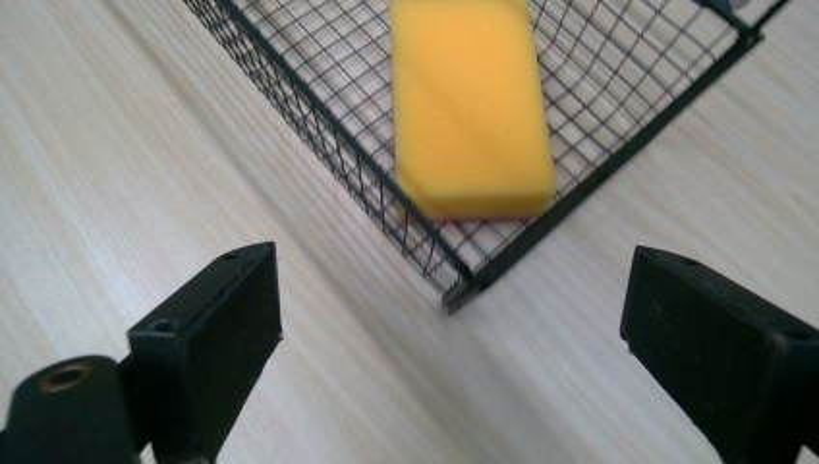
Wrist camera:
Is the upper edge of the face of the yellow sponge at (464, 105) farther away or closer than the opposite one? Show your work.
Normal (right, down, forward): (0.04, -0.28, -0.96)
Result: farther away
